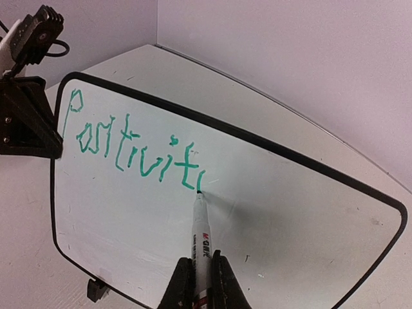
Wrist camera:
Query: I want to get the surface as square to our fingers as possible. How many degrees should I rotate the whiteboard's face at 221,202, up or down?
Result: Turn it 12 degrees down
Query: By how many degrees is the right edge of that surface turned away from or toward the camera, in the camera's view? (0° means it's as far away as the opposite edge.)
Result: 11 degrees toward the camera
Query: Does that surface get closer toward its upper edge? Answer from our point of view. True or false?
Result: True
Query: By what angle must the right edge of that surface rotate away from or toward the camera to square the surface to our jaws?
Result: Turn it 15 degrees away from the camera
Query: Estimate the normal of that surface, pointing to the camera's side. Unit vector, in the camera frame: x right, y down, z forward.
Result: (-0.24, 0.24, -0.94)
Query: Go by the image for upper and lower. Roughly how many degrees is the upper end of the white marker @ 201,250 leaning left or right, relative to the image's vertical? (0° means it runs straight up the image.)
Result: 1 degree left
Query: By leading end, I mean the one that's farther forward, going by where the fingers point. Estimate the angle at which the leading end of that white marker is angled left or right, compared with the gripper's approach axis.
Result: 1 degree left
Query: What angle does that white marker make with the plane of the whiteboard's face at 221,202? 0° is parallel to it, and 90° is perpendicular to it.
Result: 74 degrees
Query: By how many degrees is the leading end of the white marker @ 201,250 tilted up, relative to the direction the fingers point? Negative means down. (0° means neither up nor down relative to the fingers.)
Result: -10
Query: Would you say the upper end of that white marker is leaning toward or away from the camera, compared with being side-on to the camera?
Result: Away from the camera
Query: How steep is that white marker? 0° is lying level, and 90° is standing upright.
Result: 33 degrees
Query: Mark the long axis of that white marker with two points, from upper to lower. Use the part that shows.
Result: 200,191 and 203,308
